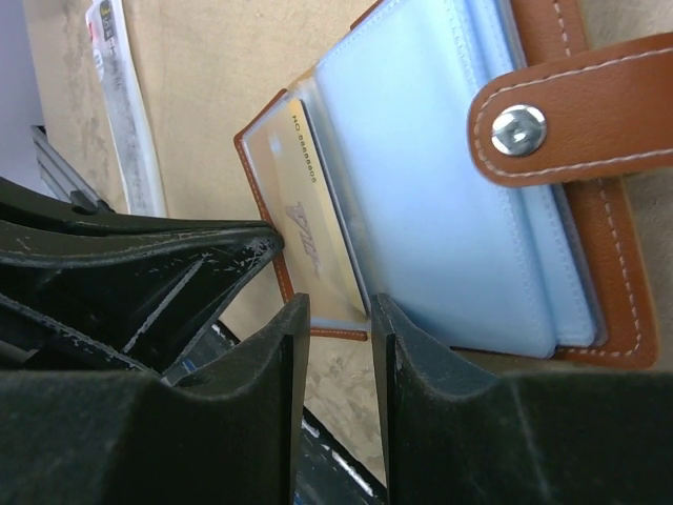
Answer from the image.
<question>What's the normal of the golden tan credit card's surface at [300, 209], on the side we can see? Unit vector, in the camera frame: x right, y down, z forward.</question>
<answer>[-0.80, 0.30, -0.52]</answer>
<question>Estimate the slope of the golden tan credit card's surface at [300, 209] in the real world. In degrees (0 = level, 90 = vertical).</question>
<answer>10°</answer>
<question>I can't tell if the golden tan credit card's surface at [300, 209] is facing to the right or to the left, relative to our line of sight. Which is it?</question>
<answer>left</answer>
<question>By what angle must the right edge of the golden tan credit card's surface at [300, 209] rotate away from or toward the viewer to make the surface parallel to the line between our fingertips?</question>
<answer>turn it away from the viewer by 52°</answer>
